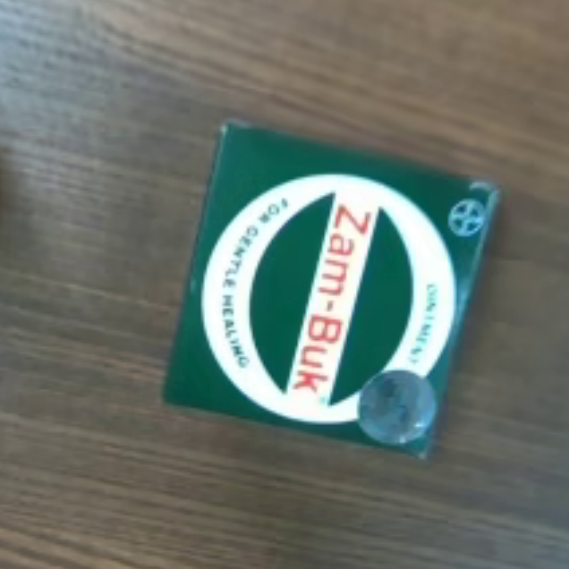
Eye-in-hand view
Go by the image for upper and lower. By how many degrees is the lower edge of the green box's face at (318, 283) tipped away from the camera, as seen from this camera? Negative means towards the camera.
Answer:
10
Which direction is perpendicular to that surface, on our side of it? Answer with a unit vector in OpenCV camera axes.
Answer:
x=0.05, y=0.18, z=-0.98
